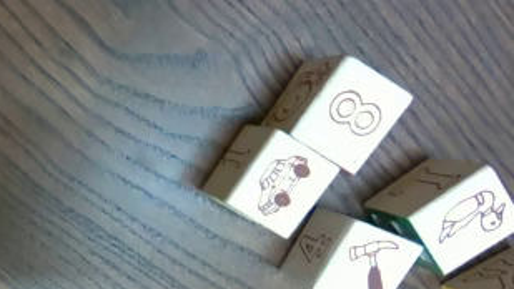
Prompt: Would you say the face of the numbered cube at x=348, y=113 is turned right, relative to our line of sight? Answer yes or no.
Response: yes

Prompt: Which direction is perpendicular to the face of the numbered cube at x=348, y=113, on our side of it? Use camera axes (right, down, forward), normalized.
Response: [0.40, 0.09, -0.91]

